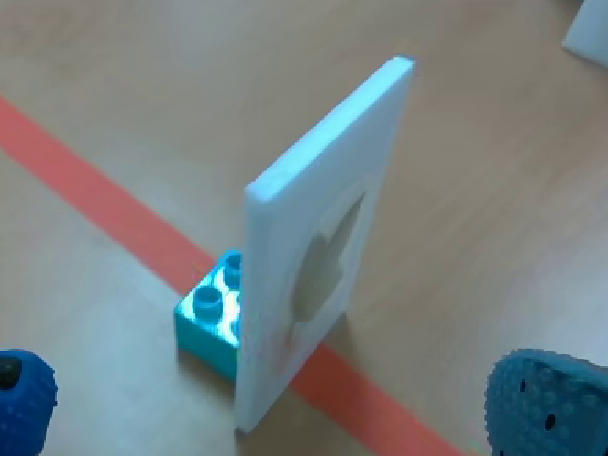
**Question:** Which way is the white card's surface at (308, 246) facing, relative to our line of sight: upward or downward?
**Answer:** down

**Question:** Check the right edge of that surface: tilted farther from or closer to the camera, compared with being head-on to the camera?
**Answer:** farther

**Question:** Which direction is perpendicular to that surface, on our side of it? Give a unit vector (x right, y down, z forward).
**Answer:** [0.84, 0.43, -0.32]

